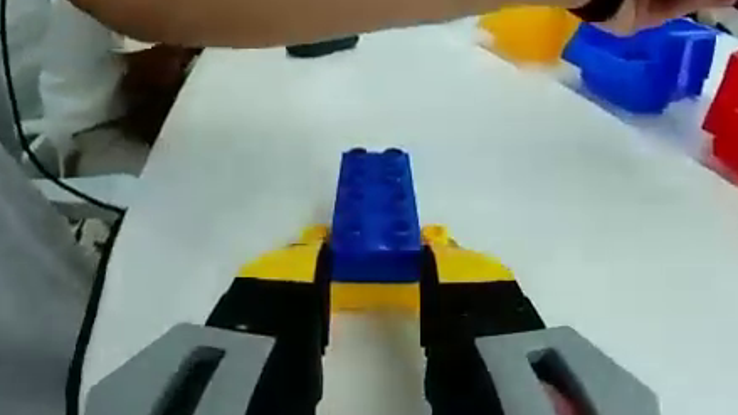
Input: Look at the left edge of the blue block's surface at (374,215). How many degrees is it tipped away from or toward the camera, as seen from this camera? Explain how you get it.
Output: Normal (right, down, forward): (0.00, -0.74, -0.67)
Result: 1° toward
